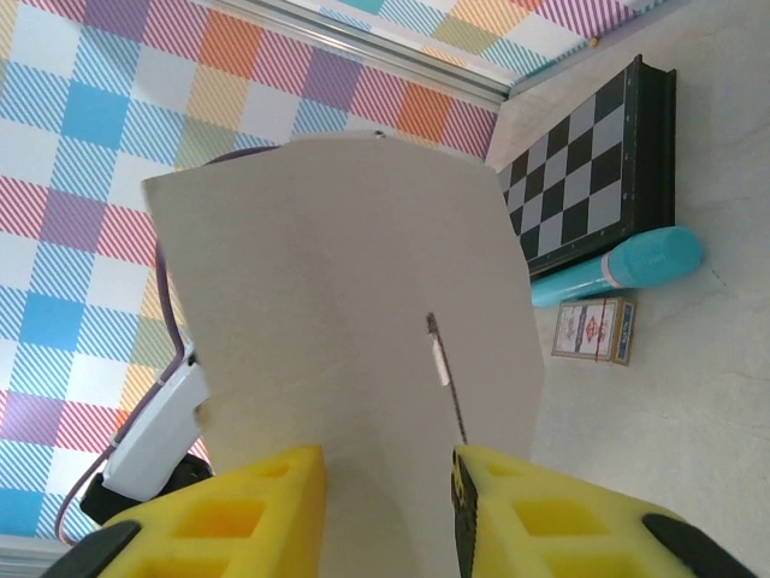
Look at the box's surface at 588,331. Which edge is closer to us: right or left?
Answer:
Right
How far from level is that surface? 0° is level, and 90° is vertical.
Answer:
0°
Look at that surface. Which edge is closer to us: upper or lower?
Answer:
Lower
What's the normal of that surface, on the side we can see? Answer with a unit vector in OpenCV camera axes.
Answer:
x=-0.94, y=-0.24, z=-0.24
